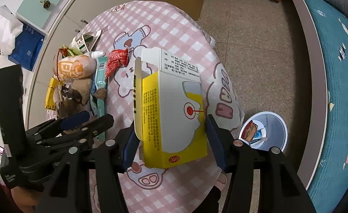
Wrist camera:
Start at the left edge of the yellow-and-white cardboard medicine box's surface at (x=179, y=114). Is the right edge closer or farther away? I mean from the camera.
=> Farther away.
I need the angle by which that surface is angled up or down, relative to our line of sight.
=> 8° up.
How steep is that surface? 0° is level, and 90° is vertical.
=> 60°.
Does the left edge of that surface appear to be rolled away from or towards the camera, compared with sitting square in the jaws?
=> Towards.
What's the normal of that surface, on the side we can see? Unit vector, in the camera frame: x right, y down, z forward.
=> [0.63, -0.15, -0.76]
